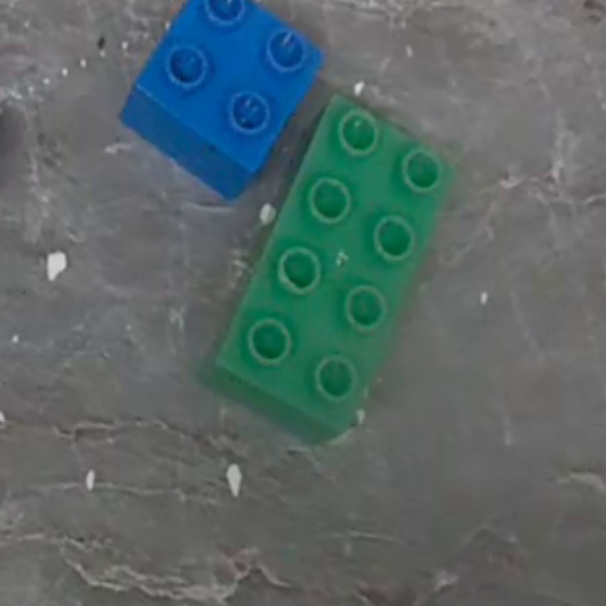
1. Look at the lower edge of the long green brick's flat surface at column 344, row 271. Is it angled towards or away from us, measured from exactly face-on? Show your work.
Normal (right, down, forward): (0.23, -0.24, -0.94)
Result: towards
